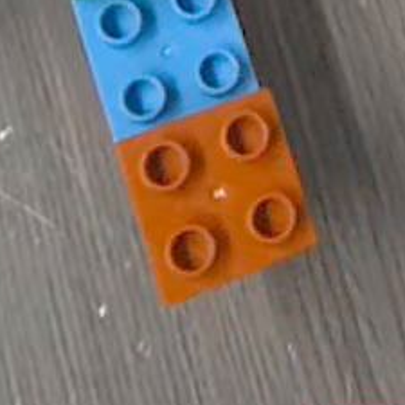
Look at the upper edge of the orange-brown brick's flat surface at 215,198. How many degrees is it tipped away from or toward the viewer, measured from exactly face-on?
5° away

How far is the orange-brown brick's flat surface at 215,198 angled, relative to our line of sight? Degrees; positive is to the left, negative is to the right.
-3

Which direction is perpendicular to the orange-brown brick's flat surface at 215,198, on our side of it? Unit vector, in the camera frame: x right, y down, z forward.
(0.04, -0.08, -1.00)

